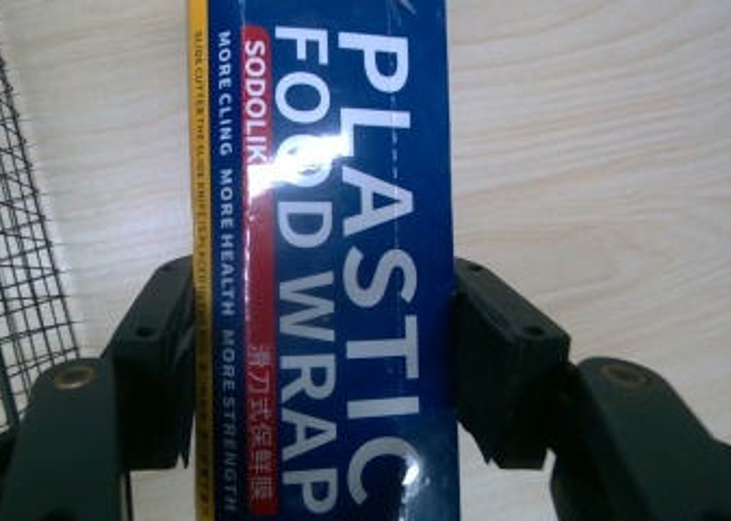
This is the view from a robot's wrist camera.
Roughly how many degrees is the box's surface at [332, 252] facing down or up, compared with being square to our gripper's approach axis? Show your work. Normal (right, down, forward): (0.33, -0.06, -0.94)
Fingers: (-0.19, -0.30, 0.94)
Result: 21 degrees up
